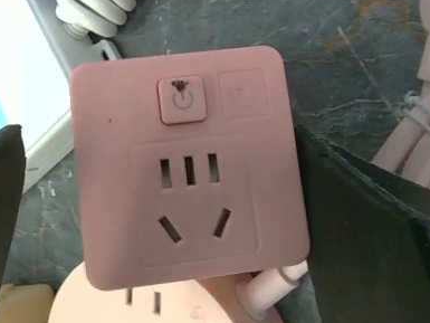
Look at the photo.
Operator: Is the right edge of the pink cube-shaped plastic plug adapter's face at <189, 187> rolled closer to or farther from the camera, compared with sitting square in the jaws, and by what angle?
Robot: farther by 4°
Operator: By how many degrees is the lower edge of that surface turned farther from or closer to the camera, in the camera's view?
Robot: farther by 7°
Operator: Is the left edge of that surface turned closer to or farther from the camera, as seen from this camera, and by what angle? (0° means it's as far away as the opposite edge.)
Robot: closer by 7°
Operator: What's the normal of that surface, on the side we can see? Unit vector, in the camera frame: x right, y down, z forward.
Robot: (0.18, 0.07, -0.98)
